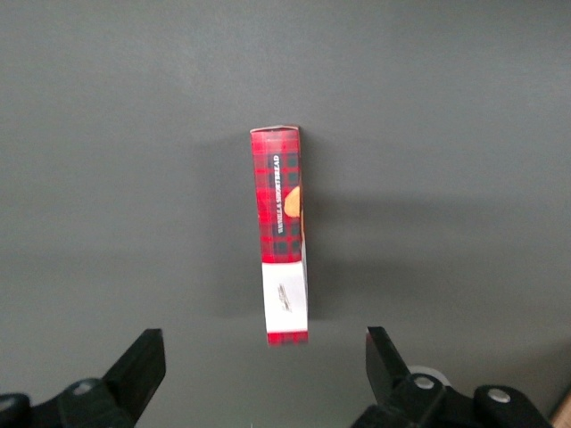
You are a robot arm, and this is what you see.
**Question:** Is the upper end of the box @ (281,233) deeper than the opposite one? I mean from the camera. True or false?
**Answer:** False.

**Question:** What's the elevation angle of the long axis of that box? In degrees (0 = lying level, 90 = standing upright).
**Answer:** 1°.

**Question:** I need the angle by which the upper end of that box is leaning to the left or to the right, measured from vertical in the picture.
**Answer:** 4° to the left.

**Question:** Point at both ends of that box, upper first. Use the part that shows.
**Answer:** (273,126) and (289,343)

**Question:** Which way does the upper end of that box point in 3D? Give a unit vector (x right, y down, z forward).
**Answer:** [-0.06, -0.96, -0.28]

